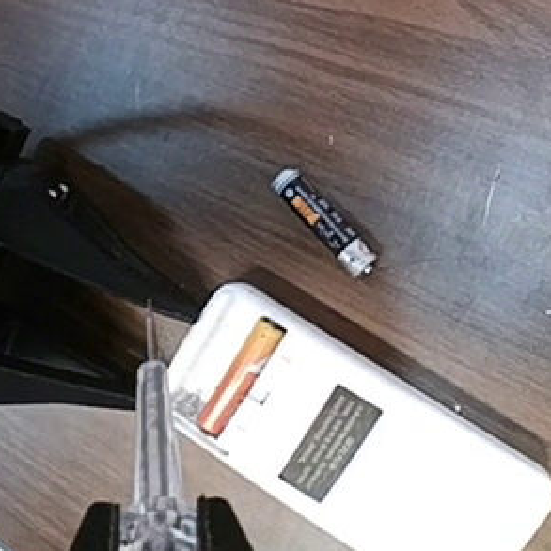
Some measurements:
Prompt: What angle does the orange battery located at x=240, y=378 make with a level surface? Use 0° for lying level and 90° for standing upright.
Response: 2°.

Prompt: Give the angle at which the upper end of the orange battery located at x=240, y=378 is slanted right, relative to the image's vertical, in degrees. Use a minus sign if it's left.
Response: 32

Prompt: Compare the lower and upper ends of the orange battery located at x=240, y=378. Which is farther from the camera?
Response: Lower.

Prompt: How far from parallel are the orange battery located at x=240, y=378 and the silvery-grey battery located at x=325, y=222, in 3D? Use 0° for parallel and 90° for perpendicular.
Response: 74°.

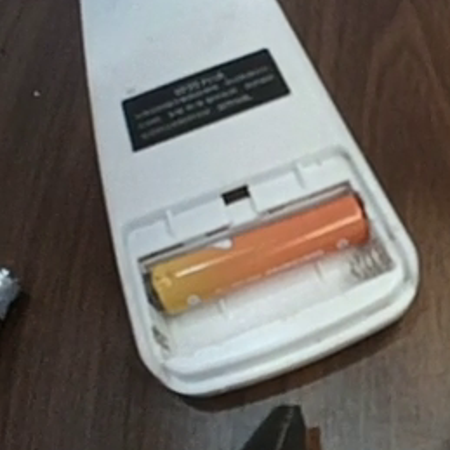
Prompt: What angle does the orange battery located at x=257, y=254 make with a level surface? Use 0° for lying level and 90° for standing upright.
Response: 4°.

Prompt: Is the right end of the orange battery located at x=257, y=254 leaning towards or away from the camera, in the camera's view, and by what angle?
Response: 5° away.

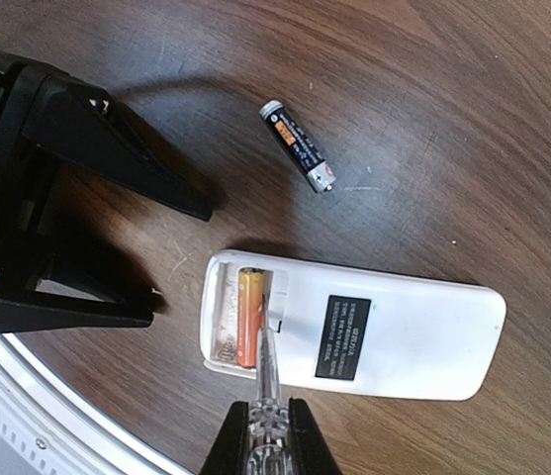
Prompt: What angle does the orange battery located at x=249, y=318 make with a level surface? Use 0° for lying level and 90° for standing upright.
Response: 1°.

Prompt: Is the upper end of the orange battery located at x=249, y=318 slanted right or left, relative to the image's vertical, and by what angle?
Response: 4° right.

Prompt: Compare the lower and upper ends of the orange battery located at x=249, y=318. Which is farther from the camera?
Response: Lower.

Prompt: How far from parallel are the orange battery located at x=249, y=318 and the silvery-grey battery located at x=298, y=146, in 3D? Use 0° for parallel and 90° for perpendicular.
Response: 41°.

